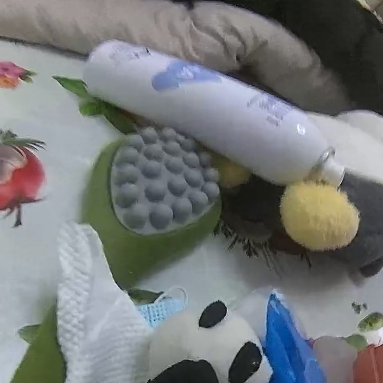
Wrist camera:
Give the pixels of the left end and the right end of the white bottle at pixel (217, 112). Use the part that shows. (86, 62) and (342, 180)
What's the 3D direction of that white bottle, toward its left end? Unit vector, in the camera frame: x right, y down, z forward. x=-0.81, y=-0.47, z=0.35
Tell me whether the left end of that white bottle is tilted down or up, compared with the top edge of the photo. up
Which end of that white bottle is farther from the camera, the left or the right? the left end
